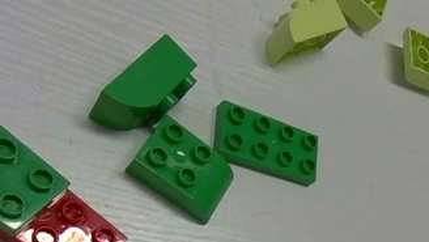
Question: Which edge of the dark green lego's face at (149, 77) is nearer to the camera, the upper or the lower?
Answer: the lower edge

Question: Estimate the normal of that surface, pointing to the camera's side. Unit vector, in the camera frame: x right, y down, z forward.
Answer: [0.37, -0.36, -0.86]

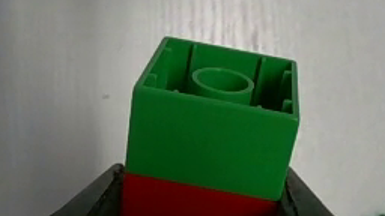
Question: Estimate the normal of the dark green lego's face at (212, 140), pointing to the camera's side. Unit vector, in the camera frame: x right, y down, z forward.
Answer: [-0.13, 0.40, -0.91]

